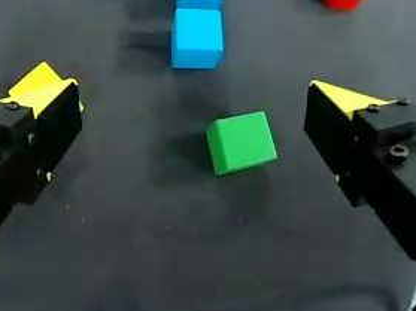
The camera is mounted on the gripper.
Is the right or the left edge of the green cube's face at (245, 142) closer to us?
Left.
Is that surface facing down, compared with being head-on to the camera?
No.
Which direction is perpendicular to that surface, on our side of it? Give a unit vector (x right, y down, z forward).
[0.20, -0.14, -0.97]
